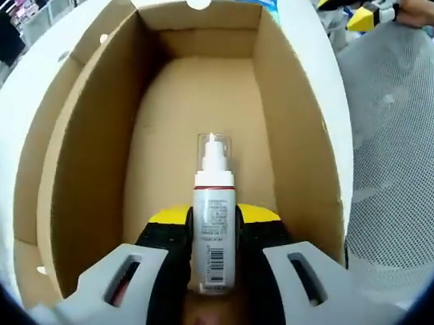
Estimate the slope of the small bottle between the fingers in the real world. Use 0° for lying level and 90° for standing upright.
6 degrees.
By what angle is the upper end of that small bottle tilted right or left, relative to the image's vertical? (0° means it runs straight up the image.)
1 degree left.
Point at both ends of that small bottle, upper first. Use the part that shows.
(213, 133) and (215, 294)
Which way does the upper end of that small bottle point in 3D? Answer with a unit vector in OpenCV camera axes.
(-0.02, -0.93, 0.38)
